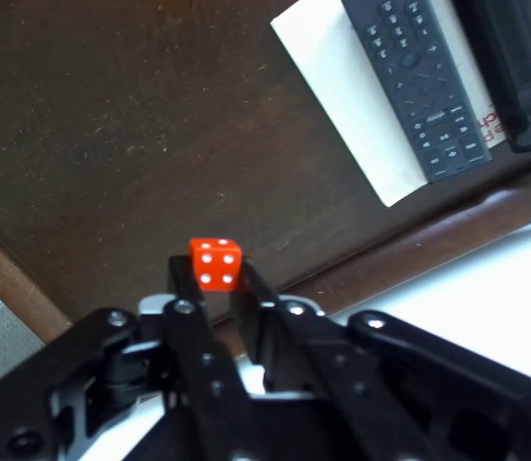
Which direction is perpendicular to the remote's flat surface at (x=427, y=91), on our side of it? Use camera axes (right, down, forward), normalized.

x=-0.02, y=0.61, z=-0.80

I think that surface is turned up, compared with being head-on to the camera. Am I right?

no

